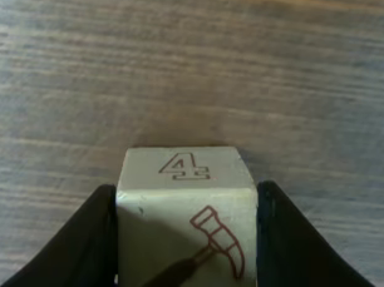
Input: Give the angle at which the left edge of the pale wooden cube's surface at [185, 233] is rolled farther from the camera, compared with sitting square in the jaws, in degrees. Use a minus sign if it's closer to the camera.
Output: -3
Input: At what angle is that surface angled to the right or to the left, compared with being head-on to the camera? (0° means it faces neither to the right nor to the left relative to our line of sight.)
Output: 3° to the right
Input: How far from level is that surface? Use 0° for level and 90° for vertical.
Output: 5°
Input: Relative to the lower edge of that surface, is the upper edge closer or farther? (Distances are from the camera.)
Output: closer
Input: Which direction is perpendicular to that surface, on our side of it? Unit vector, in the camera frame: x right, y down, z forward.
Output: x=0.06, y=0.21, z=-0.98
